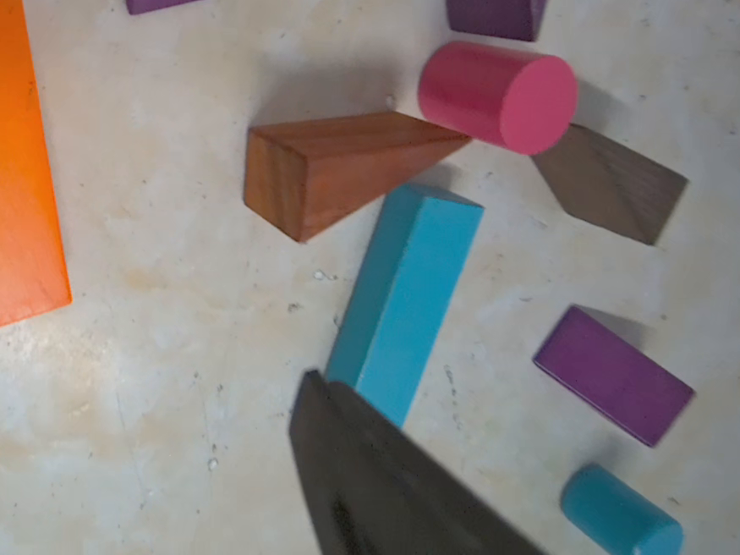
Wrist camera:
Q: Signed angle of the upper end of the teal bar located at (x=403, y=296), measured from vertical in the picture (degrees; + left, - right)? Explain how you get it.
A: Ends: upper (x=441, y=190); lower (x=365, y=405)
Result: -19
